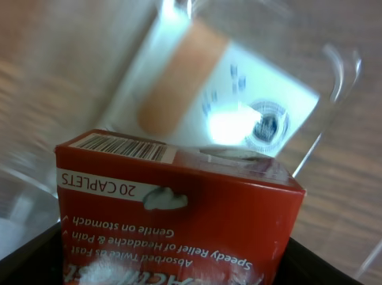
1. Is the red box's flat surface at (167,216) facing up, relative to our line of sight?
no
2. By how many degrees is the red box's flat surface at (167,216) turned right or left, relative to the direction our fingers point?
2 degrees left
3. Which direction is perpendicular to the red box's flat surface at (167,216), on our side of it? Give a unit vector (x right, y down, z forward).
[0.07, 0.25, -0.97]
